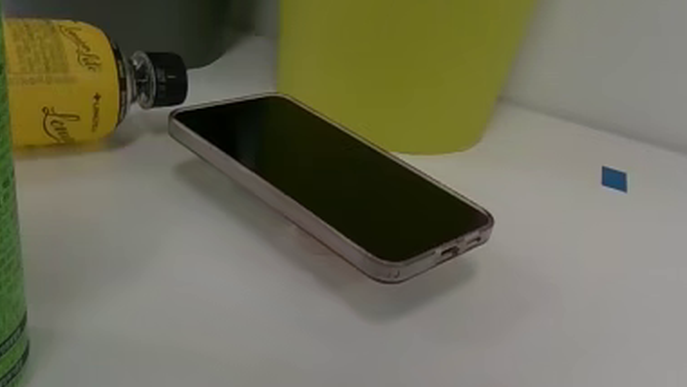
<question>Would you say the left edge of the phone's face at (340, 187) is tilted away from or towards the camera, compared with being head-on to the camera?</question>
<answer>towards the camera</answer>
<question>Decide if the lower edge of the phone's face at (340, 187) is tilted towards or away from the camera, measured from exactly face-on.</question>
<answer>towards the camera</answer>
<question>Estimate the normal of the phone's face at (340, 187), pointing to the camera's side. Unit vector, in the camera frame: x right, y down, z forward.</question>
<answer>[0.17, -0.87, -0.46]</answer>
